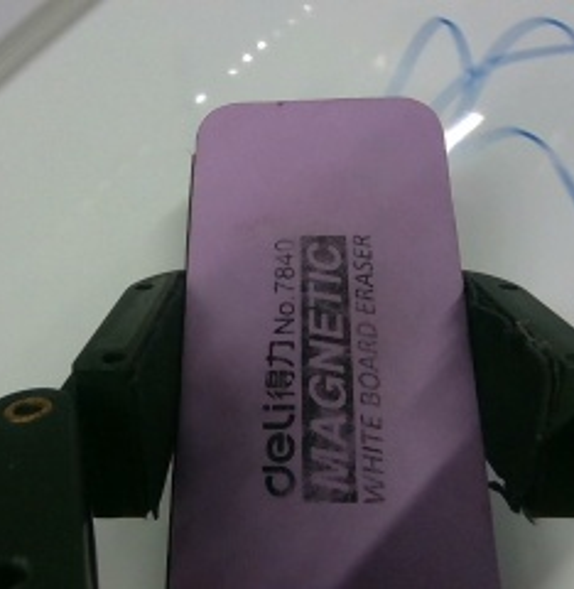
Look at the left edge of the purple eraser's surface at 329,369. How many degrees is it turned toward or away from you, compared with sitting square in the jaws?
3 deg away.

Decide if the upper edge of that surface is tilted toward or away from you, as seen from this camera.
Away.

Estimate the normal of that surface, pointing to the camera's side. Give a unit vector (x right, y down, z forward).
[-0.01, -0.32, -0.95]

